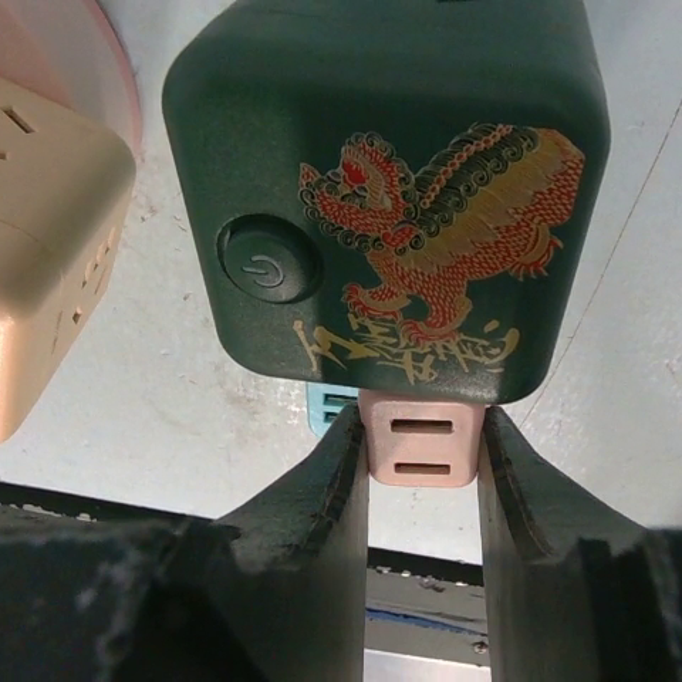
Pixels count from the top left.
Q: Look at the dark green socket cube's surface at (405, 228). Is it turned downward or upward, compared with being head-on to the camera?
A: down
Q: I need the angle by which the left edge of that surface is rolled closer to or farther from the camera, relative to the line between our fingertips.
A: 0 deg
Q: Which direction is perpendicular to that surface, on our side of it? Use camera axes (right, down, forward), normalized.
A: [-0.11, 0.67, -0.73]
